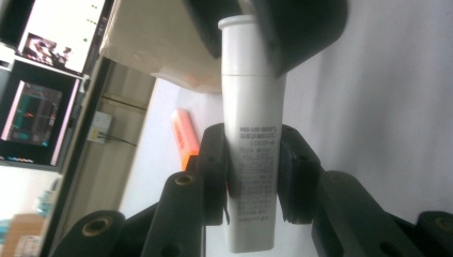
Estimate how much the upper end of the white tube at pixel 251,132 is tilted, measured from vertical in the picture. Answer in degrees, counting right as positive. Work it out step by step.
Ends: upper 247,15; lower 254,252
Result: -2

